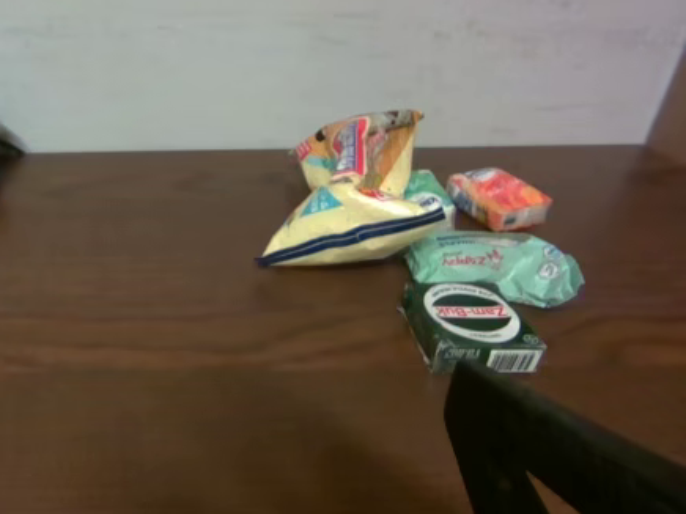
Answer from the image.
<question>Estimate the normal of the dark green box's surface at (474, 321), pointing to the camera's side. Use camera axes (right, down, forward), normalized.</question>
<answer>[0.18, -0.79, -0.59]</answer>
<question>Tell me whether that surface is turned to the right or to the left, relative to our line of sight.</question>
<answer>right</answer>
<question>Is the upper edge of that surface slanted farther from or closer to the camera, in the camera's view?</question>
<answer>farther</answer>
